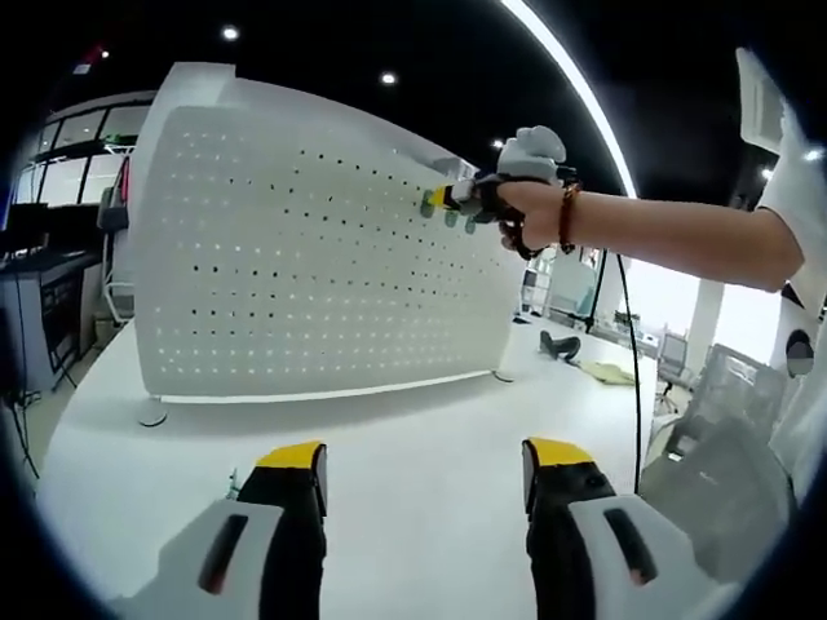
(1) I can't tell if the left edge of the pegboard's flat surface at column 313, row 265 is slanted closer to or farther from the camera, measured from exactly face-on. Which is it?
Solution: closer
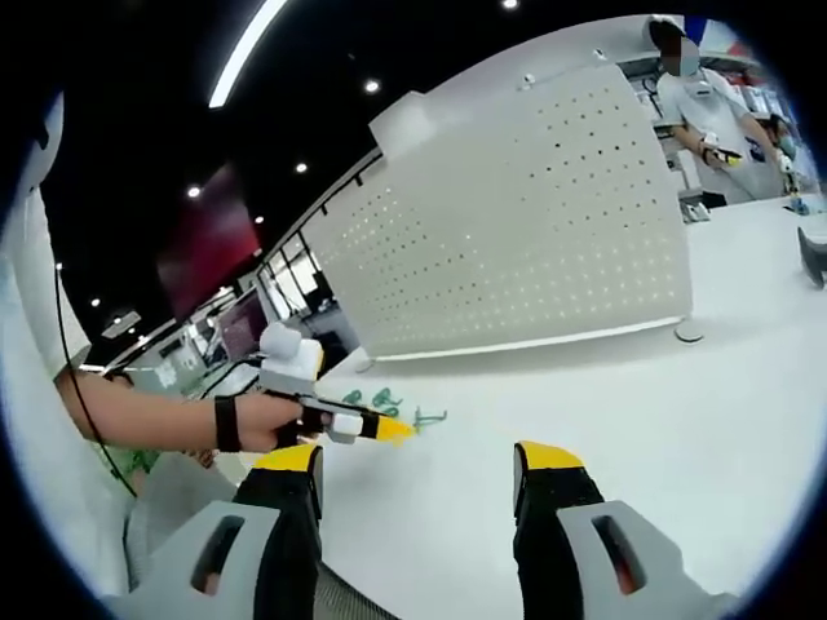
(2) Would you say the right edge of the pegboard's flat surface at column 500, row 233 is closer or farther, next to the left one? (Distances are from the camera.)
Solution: closer
